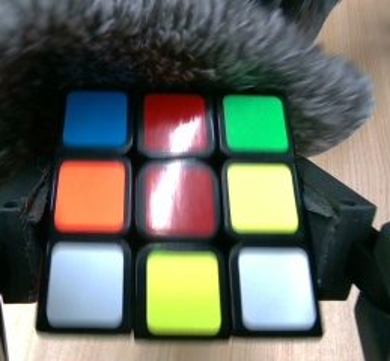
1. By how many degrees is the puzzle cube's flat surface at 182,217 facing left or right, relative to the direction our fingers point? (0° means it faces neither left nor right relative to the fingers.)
1° left
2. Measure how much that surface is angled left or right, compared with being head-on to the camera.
6° right
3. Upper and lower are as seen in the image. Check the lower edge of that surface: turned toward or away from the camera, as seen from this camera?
toward
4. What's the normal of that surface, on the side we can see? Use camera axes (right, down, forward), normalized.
(0.13, -0.37, -0.92)
